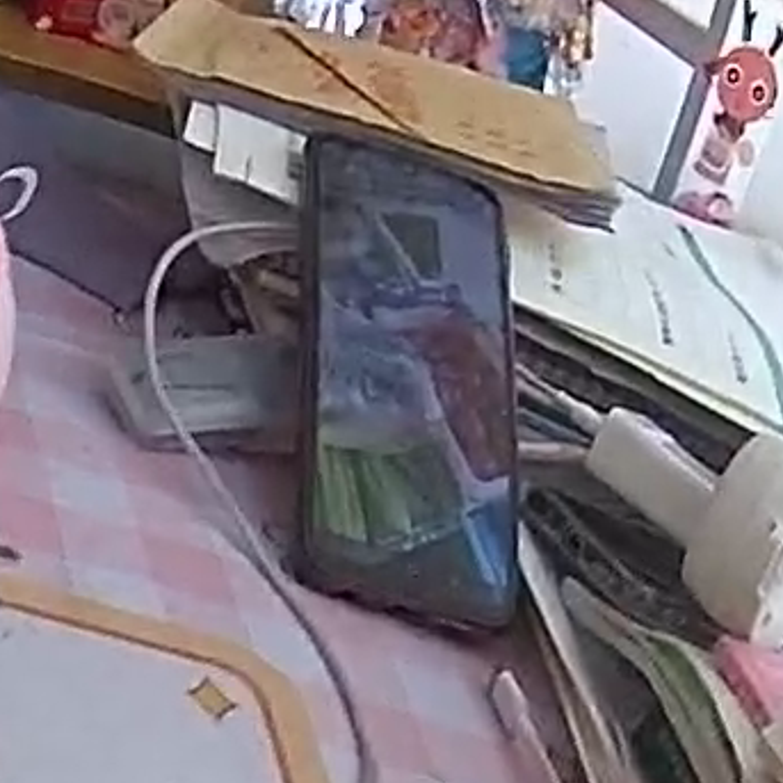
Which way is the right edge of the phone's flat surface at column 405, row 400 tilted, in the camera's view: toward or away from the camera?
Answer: Away
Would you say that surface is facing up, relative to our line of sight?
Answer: Yes
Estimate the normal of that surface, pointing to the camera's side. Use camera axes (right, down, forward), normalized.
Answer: [0.40, -0.49, -0.77]
